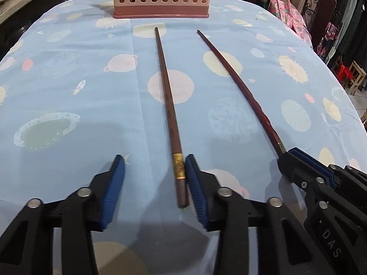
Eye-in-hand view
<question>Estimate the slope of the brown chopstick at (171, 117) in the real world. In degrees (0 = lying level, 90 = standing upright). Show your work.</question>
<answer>Ends: upper (156, 27); lower (184, 207)
Axis, lower to upper (right, down, forward): x=-0.16, y=-0.87, z=0.47
Up: x=0.16, y=-0.48, z=-0.86
Result: 1 degree</answer>
